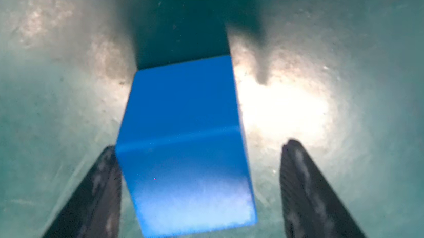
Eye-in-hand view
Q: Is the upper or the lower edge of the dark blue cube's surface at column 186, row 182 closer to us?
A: The upper edge.
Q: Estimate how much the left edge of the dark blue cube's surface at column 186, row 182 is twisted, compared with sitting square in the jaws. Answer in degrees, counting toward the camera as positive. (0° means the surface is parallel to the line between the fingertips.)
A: -1
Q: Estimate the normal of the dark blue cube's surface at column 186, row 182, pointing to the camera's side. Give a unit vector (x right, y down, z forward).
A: (0.02, 0.66, -0.75)
